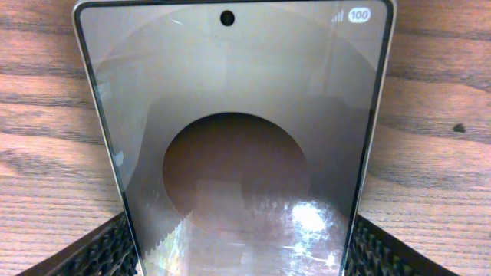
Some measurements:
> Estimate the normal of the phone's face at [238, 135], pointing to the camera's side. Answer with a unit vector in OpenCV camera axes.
x=-0.02, y=0.38, z=-0.92
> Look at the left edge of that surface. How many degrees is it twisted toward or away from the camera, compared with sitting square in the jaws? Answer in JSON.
{"direction": "away", "degrees": 1}
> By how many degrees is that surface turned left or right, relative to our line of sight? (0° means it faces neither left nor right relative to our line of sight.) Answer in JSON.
{"direction": "left", "degrees": 3}
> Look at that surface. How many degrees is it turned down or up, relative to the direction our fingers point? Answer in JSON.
{"direction": "up", "degrees": 4}
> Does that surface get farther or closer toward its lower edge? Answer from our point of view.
farther
